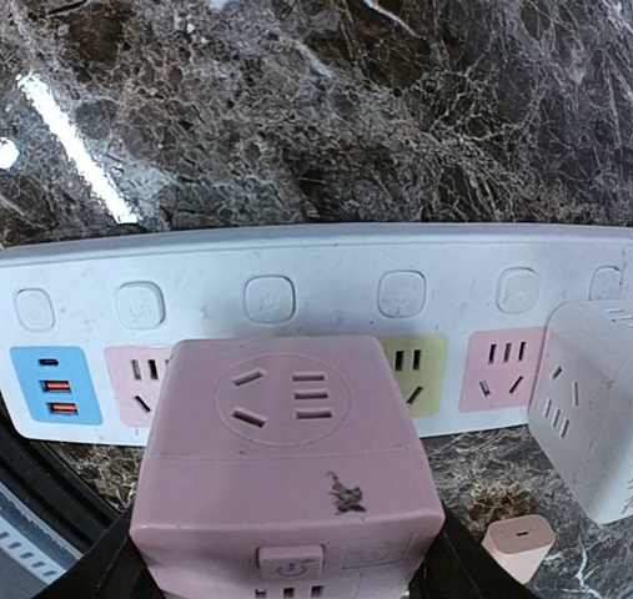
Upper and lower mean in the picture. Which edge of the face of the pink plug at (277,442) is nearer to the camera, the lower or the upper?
Lower
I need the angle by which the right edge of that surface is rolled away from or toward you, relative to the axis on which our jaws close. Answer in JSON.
{"direction": "none", "degrees": 0}
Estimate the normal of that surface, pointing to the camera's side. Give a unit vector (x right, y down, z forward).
[0.03, -0.87, -0.50]
